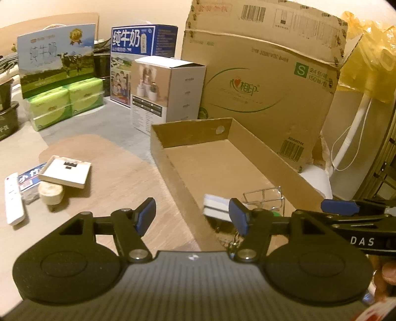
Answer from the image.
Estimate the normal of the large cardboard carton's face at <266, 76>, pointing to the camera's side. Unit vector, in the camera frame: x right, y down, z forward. [-0.52, 0.42, -0.74]
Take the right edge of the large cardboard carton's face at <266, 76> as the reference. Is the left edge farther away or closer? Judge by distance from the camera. farther away
